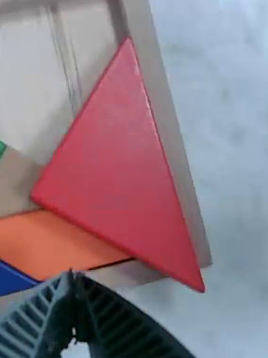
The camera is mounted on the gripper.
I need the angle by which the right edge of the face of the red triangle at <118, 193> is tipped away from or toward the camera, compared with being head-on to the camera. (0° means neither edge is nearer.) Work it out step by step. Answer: Normal (right, down, forward): (0.17, -0.09, -0.98)
Result: 8 degrees away.
